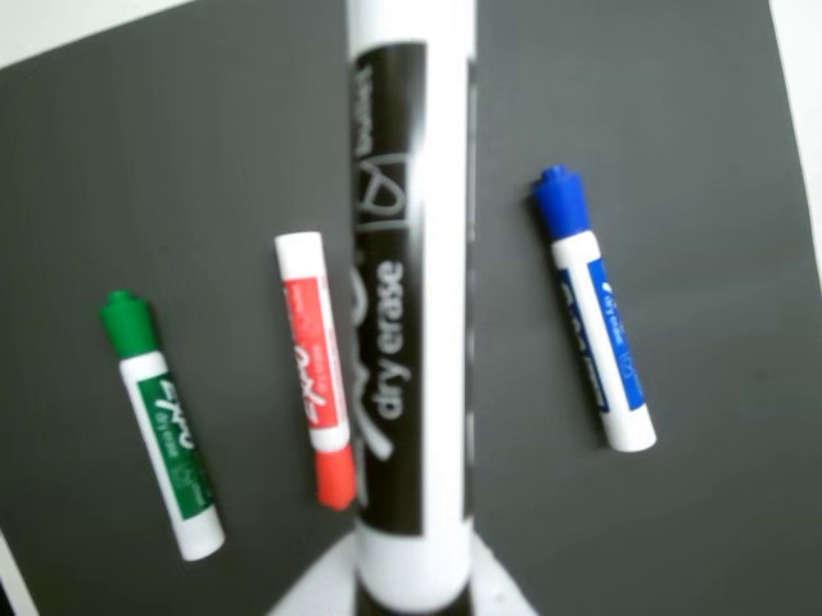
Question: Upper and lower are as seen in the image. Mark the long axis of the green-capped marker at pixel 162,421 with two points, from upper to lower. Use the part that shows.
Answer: 117,291 and 209,555

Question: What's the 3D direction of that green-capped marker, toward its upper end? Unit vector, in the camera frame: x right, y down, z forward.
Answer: [-0.27, -0.96, -0.08]

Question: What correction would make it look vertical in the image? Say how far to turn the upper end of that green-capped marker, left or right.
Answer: turn it right by 19 deg

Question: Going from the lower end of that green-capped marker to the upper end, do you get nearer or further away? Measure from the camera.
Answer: nearer

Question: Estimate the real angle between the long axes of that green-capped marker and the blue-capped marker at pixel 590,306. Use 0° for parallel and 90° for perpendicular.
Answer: 2 deg

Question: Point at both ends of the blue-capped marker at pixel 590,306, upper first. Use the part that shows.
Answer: 552,167 and 632,452

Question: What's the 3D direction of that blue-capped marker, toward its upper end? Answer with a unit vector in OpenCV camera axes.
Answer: [-0.30, -0.95, -0.08]

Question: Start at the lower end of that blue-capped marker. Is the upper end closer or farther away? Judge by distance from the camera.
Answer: closer

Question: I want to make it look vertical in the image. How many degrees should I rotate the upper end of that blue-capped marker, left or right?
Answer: turn it right by 16 deg

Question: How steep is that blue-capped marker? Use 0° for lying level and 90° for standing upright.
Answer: 1 deg

